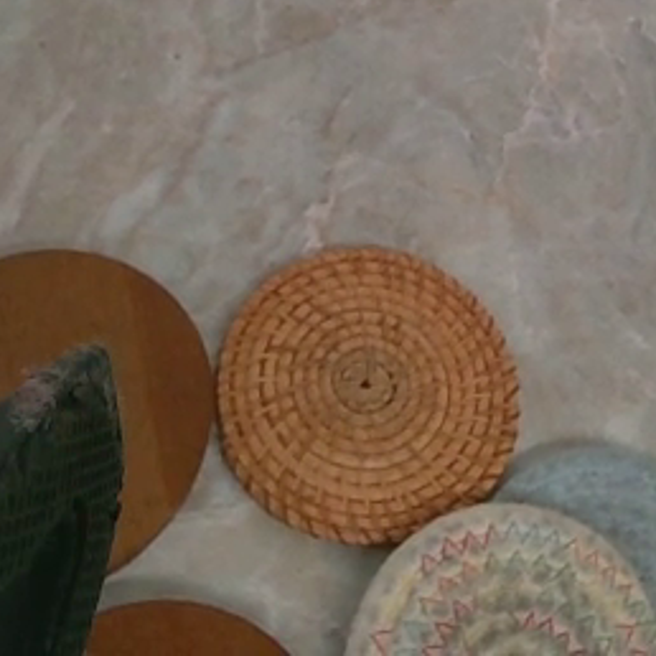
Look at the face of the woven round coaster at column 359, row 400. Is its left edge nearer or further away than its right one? Nearer.
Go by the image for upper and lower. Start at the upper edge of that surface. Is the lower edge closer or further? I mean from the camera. Closer.
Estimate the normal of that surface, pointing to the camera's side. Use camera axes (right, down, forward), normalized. [0.12, -0.42, -0.90]
